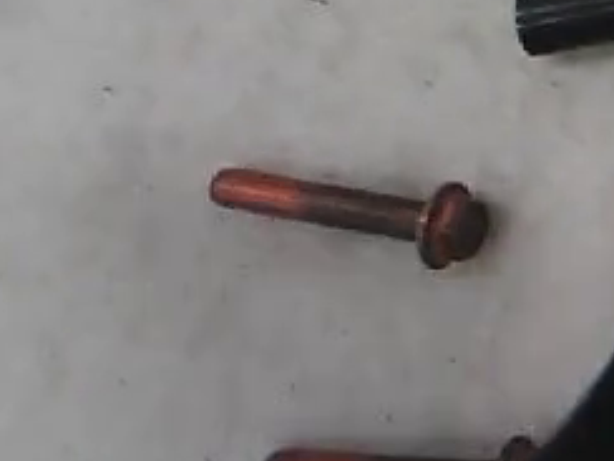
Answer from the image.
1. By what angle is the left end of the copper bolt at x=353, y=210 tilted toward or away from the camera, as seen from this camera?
Away by 32 degrees.
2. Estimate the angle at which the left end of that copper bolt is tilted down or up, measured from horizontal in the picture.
Up by 10 degrees.
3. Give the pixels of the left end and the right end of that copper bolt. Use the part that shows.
x=210, y=185 and x=487, y=234
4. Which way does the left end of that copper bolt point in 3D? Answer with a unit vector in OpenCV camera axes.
(-0.81, -0.20, 0.55)
